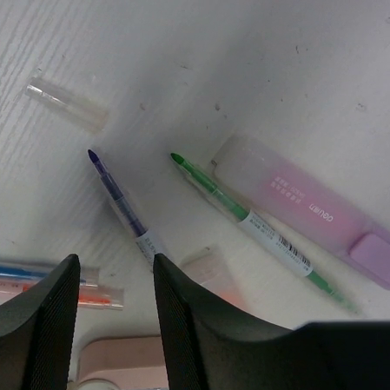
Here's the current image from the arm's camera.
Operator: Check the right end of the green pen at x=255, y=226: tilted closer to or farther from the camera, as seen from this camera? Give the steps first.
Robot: Ends: right x=357, y=315; left x=170, y=154
Axis, left to right (right, down, forward): x=0.70, y=0.60, z=0.39
Result: farther
